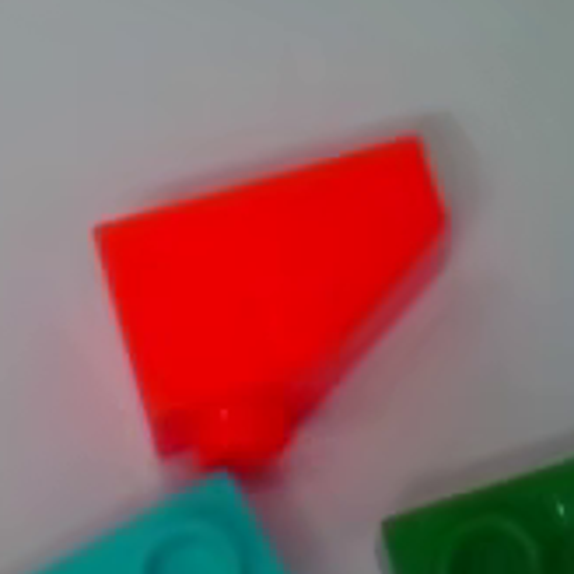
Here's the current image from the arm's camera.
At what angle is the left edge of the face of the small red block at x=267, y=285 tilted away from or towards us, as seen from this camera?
0°.
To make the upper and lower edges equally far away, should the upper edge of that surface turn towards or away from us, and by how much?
Turn it towards us by 17°.
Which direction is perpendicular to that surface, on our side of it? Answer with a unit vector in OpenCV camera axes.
[0.01, -0.28, -0.96]
